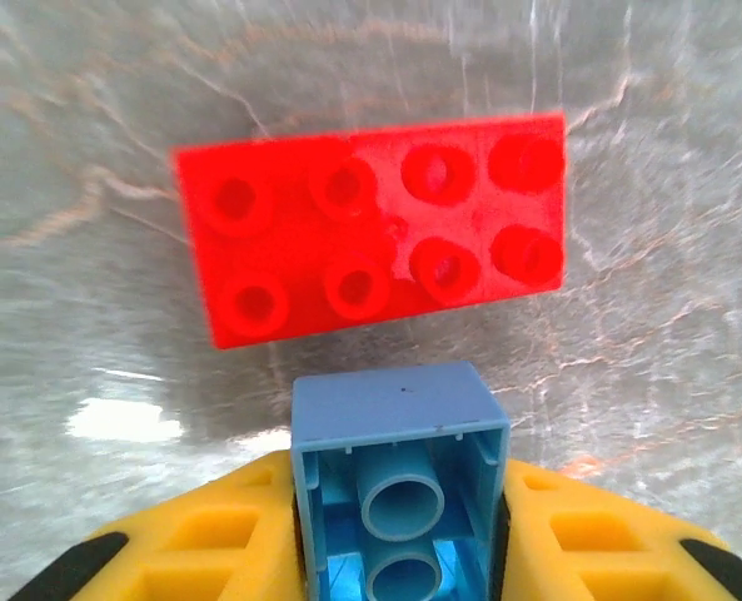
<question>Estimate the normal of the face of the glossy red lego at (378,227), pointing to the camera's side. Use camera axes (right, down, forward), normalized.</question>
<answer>x=0.23, y=0.25, z=-0.94</answer>
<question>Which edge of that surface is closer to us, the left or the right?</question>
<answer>The left edge.</answer>
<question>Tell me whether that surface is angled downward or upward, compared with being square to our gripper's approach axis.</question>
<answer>Upward.</answer>
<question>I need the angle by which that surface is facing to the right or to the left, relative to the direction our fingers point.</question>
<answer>17 degrees to the right.</answer>
